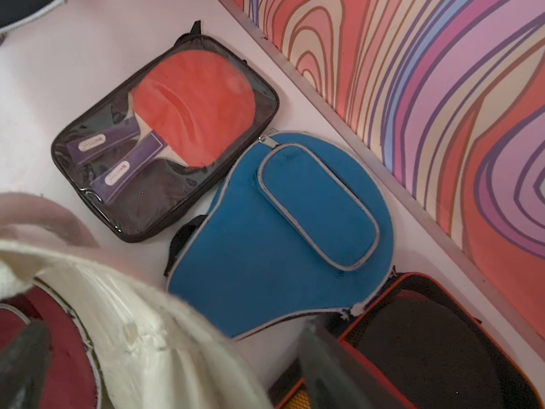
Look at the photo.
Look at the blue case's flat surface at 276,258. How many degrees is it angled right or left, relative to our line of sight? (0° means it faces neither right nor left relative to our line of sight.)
18 degrees right
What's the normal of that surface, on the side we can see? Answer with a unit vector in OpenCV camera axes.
[0.29, -0.24, -0.93]
